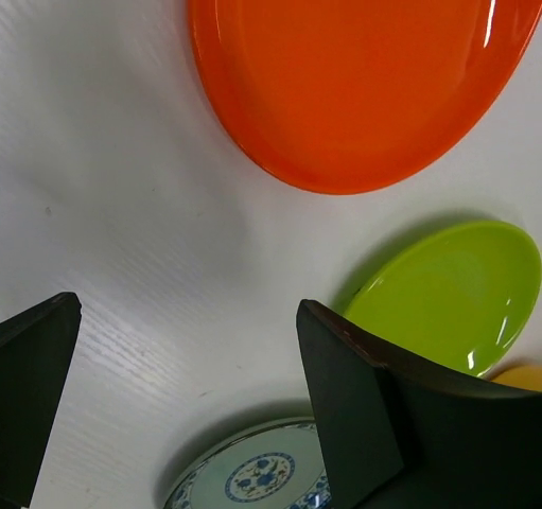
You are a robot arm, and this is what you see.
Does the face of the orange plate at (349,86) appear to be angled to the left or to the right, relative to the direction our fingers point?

right

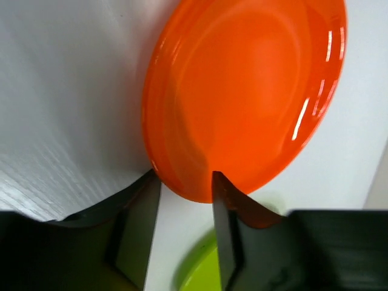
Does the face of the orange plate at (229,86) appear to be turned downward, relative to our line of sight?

yes

